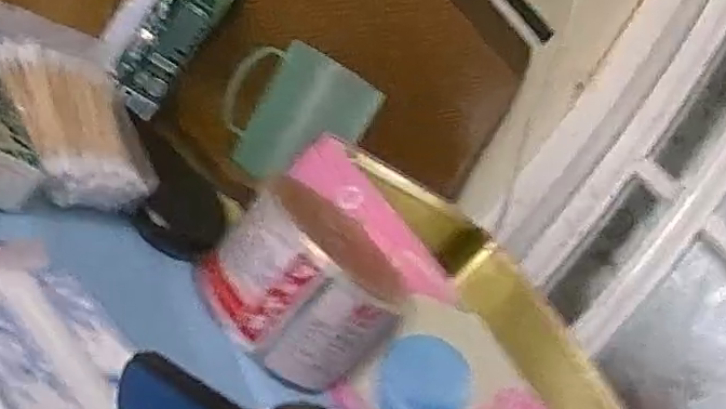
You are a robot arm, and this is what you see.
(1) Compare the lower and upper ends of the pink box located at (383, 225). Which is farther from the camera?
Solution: Upper.
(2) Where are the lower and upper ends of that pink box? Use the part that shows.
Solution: (453, 307) and (310, 145)
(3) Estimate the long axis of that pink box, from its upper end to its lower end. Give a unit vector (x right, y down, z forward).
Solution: [0.60, 0.62, -0.51]
